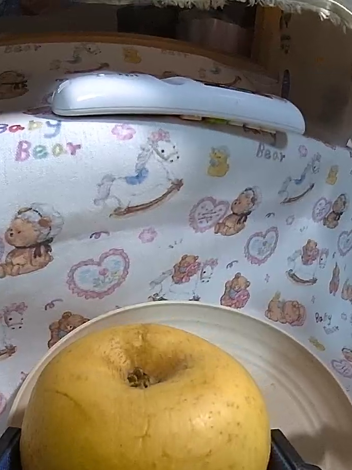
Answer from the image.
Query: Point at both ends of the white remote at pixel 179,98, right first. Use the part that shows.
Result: 306,125 and 49,98
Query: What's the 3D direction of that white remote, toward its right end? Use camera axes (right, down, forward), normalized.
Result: [0.92, -0.06, 0.38]
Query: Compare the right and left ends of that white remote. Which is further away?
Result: right
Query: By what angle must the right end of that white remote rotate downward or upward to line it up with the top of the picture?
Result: turn it 6° up
